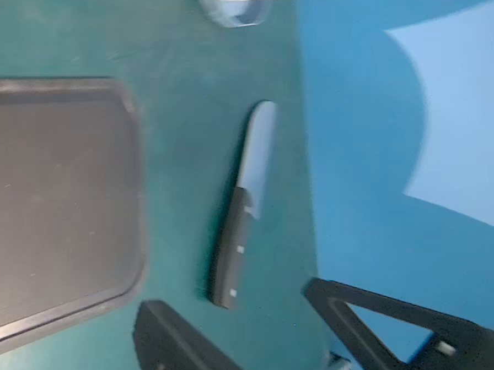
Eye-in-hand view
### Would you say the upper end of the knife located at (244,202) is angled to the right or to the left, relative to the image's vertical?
To the right

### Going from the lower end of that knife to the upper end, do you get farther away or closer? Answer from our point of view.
Farther away

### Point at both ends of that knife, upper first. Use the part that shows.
(270,101) and (217,305)

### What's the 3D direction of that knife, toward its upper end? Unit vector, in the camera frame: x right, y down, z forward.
(0.24, -0.85, 0.47)

